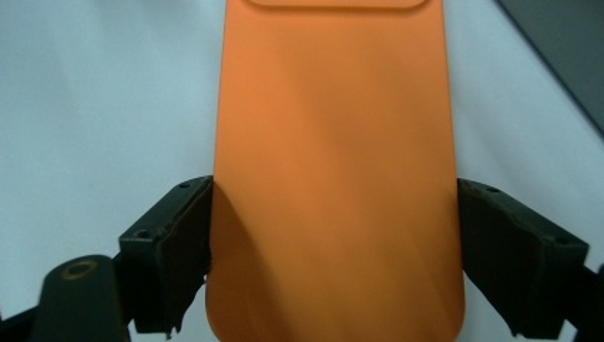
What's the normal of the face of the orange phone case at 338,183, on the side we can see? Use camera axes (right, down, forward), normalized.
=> [-0.02, -0.19, -0.98]
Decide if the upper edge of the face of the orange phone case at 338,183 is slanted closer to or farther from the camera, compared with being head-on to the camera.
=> farther
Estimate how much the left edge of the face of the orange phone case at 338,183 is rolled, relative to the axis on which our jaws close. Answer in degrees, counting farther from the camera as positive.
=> 2
